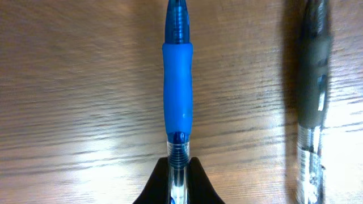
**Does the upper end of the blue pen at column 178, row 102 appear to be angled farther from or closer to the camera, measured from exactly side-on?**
closer

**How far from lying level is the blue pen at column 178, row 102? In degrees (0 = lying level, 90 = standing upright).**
10 deg

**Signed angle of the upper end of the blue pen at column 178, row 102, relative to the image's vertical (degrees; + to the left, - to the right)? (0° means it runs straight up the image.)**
0

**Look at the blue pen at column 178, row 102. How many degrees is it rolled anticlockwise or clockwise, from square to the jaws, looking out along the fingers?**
anticlockwise by 1 deg

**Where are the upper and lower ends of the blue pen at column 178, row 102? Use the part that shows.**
column 177, row 0 and column 178, row 203

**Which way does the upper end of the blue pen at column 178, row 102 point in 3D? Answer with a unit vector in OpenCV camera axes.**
x=0.00, y=-0.97, z=-0.24

